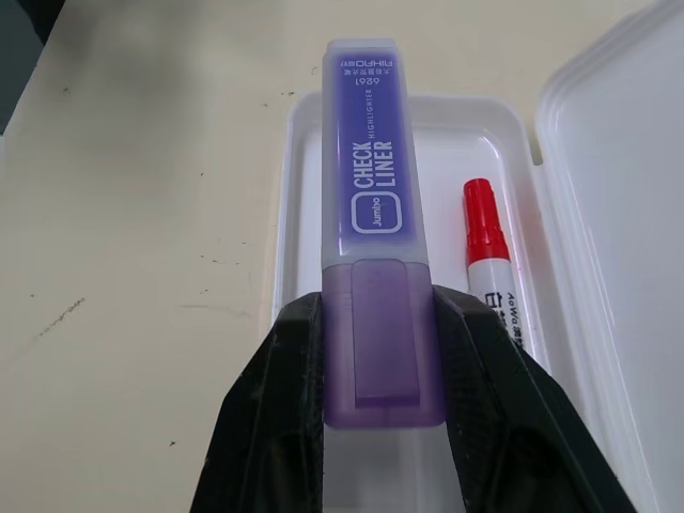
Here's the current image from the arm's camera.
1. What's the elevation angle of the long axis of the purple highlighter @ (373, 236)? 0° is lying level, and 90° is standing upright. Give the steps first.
Ends: upper (362, 37); lower (384, 428)
Axis, lower to upper (right, down, forward): x=-0.02, y=-0.90, z=0.44
Up: x=0.10, y=-0.40, z=-0.91
Result: 2°
